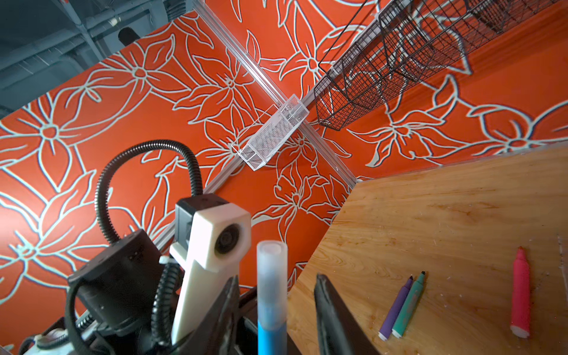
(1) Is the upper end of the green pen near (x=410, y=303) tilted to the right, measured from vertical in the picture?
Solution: Yes.
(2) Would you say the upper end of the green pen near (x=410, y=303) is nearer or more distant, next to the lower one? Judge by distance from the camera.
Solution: More distant.
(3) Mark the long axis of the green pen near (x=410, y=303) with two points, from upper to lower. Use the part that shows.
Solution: (x=424, y=271) and (x=395, y=336)
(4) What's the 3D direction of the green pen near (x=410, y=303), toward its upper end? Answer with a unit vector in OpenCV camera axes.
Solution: [0.63, -0.70, 0.33]
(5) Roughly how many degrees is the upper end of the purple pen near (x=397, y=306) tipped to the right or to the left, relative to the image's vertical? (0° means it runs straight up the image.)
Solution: 26° right.
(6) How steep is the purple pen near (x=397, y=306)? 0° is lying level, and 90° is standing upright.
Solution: 0°.
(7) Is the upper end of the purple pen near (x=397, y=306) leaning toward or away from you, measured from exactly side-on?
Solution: Away.
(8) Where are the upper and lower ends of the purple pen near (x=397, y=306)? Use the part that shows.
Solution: (x=411, y=276) and (x=381, y=339)
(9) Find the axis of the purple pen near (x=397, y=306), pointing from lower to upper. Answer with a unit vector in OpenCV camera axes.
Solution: [0.64, -0.70, 0.31]
